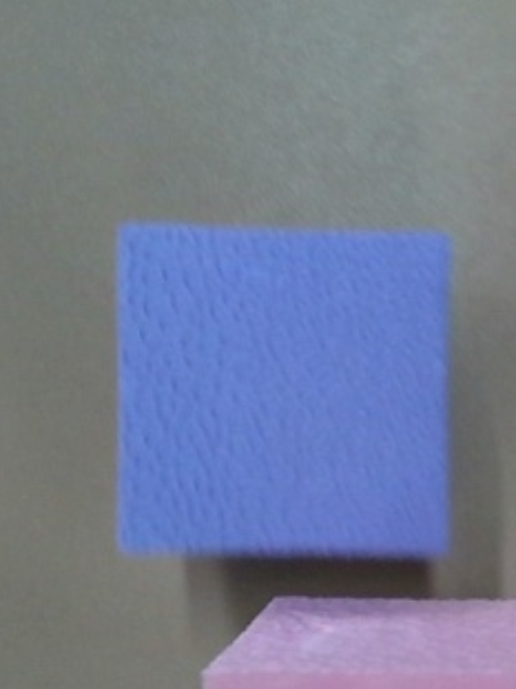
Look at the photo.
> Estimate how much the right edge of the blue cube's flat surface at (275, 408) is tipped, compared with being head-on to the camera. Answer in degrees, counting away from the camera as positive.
-6
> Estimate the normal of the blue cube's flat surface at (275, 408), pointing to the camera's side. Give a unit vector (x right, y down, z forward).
(-0.12, -0.10, -0.99)
